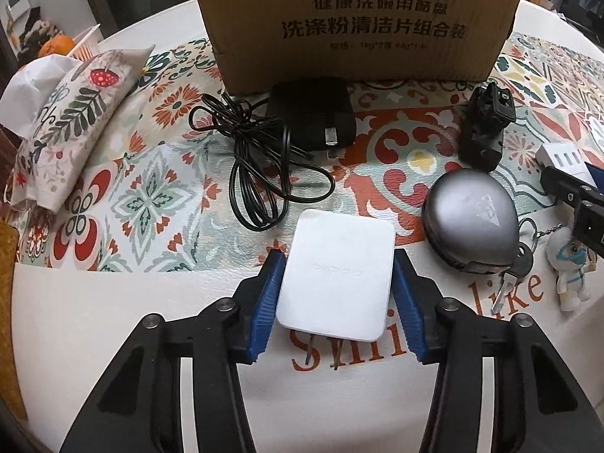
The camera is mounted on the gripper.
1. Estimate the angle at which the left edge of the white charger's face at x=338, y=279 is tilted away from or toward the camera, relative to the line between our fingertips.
1° toward
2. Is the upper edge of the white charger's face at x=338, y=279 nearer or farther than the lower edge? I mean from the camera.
farther
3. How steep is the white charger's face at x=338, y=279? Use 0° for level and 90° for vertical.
2°
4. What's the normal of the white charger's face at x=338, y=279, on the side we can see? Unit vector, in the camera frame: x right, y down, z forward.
[-0.09, -0.37, -0.92]
